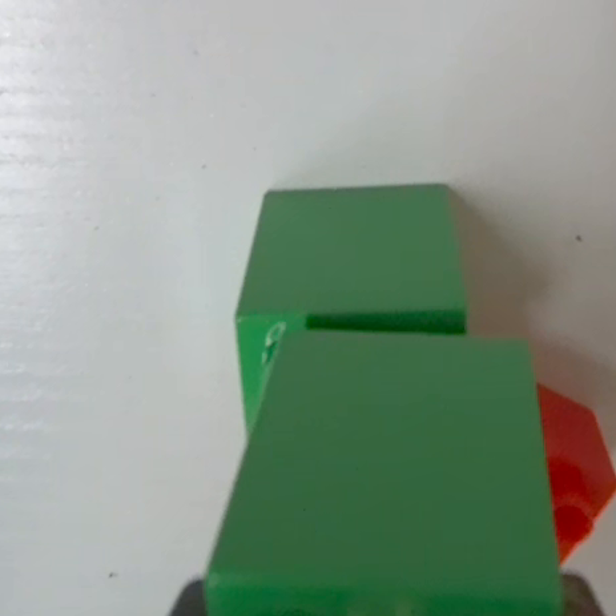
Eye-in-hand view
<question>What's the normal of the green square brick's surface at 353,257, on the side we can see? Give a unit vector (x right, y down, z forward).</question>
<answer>[-0.02, -0.78, -0.62]</answer>
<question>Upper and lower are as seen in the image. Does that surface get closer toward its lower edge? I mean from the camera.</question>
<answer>Yes</answer>
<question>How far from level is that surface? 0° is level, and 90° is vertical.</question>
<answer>83°</answer>
